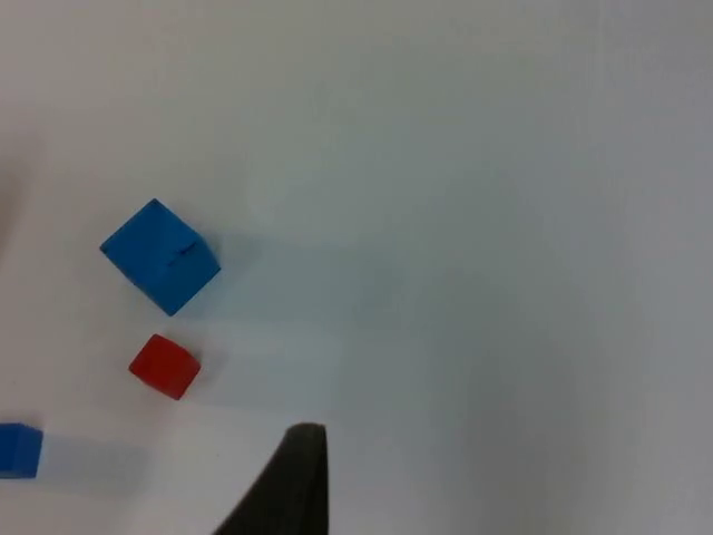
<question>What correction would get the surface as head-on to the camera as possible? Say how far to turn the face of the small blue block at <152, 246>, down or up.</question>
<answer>Turn it down by 29°</answer>
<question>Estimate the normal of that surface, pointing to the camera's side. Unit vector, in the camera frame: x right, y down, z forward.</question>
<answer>x=-0.04, y=-0.44, z=-0.90</answer>
